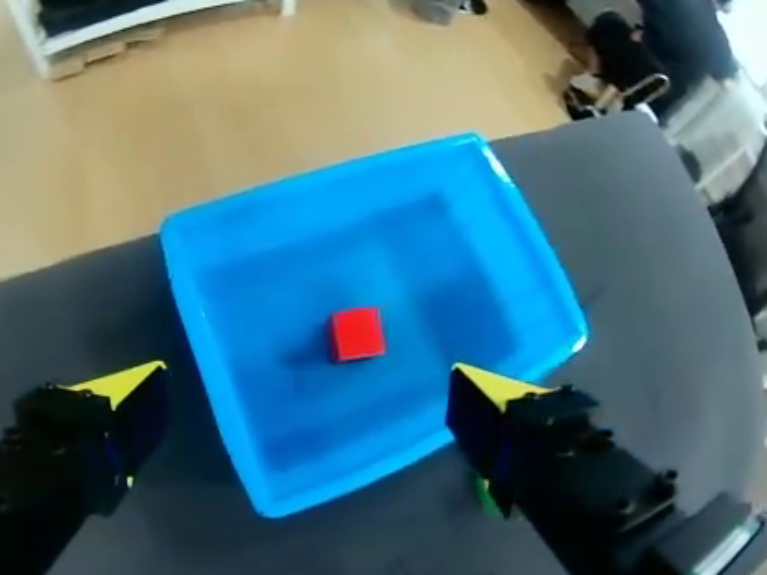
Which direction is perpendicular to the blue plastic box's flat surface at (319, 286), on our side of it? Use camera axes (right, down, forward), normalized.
(0.29, -0.28, -0.91)
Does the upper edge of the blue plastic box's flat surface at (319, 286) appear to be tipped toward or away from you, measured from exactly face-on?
Away.
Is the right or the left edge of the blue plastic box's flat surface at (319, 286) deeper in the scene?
Right.
